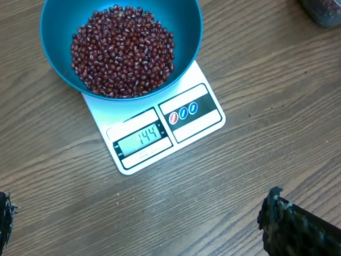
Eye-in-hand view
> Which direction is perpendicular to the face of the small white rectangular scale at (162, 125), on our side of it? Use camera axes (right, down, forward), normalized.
[0.17, -0.07, -0.98]
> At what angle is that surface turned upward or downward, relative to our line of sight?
up by 4 degrees
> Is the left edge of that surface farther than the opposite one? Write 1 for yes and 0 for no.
0
